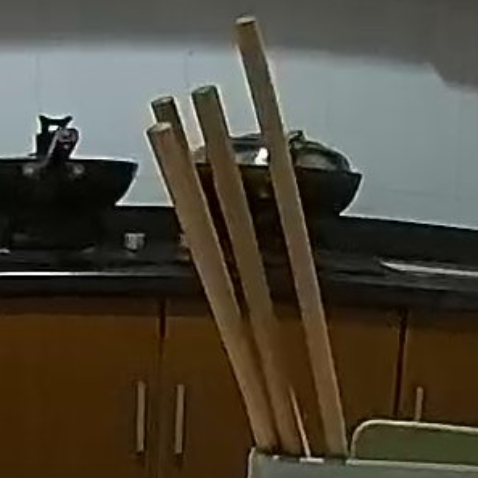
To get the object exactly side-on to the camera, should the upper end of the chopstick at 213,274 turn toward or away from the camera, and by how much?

Turn it away from the camera by 26 deg.

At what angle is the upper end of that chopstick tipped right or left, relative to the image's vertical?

Left by 18 deg.

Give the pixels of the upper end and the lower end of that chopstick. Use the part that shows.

153,100 and 270,452

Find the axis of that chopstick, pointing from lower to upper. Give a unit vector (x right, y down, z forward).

x=-0.26, y=-0.88, z=-0.40

